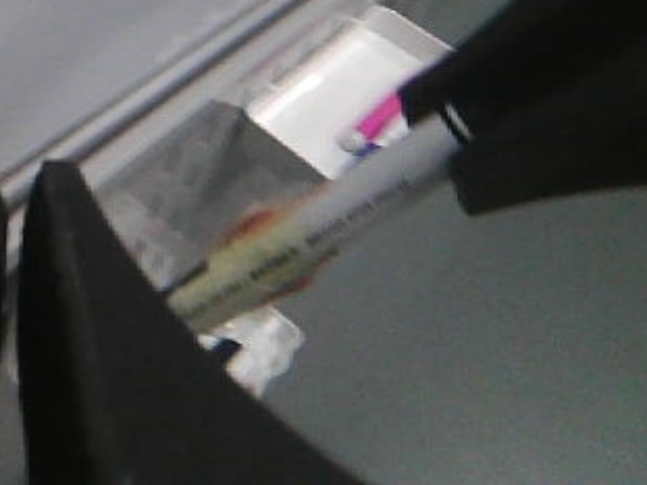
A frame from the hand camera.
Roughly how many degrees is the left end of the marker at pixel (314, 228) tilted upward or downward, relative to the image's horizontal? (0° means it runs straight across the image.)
34 deg downward

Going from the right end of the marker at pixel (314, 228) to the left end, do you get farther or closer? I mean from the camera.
farther

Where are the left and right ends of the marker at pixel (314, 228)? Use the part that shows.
(179, 318) and (452, 135)

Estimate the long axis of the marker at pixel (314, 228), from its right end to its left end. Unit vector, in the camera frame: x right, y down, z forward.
x=-0.79, y=0.54, z=0.28

